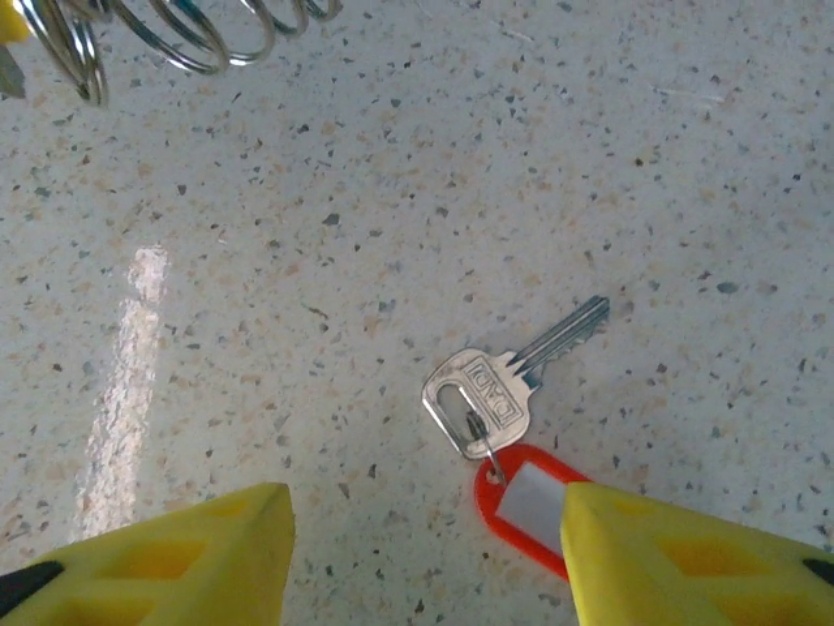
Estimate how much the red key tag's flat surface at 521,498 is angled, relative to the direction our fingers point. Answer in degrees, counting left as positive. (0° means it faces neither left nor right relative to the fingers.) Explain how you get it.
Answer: Normal (right, down, forward): (0.02, -0.30, -0.95)
Fingers: (0.01, -0.43, 0.90)
Result: -3
